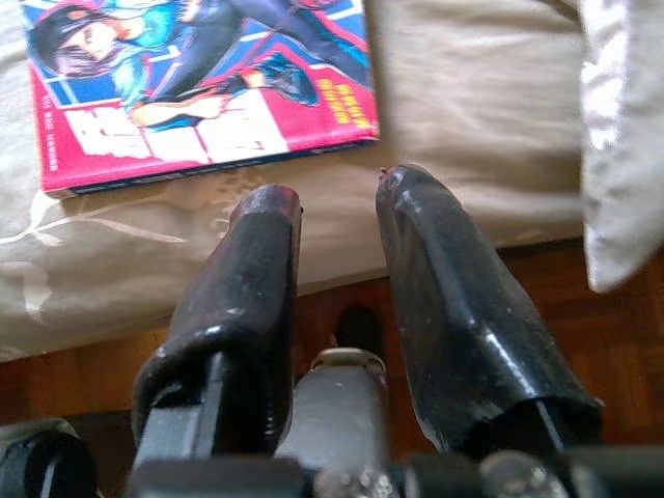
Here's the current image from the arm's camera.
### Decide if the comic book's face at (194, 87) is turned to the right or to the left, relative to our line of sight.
left

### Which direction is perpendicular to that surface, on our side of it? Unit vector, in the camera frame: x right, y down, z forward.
[-0.12, -0.01, -0.99]

